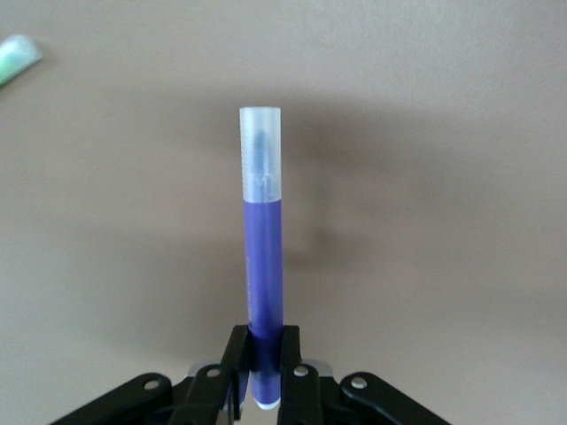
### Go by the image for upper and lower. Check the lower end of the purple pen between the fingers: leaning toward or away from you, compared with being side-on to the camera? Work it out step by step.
Ends: lower <267, 409>; upper <260, 107>
Axis, upper to lower (right, down, forward): [0.01, 0.99, 0.17]
Result: Away

